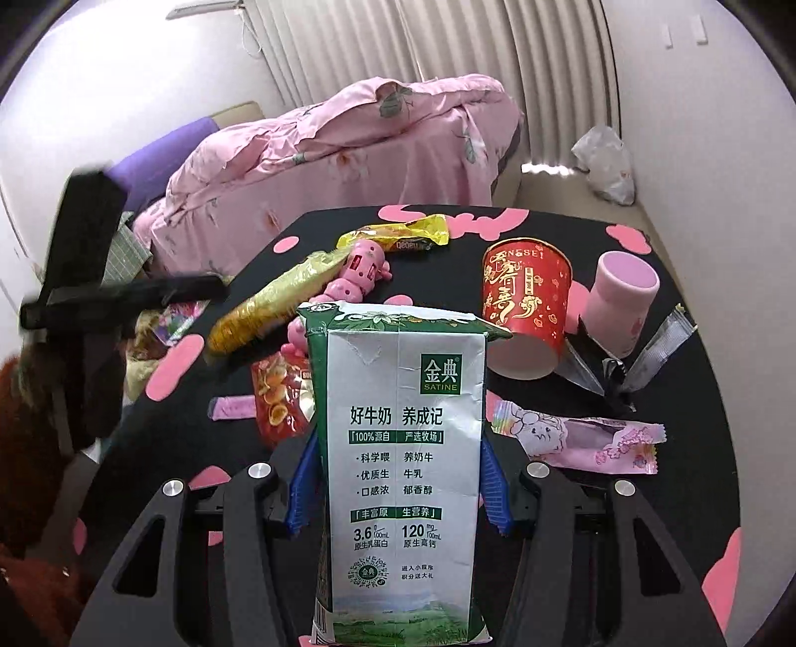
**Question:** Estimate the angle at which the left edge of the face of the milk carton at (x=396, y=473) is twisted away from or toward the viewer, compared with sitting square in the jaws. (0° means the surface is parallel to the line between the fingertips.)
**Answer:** Toward by 9°

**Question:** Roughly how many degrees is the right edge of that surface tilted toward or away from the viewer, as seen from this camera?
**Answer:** Away by 9°

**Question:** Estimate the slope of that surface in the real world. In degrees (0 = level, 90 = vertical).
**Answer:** 36°

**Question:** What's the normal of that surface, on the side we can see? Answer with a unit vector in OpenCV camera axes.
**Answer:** x=0.15, y=-0.25, z=-0.96

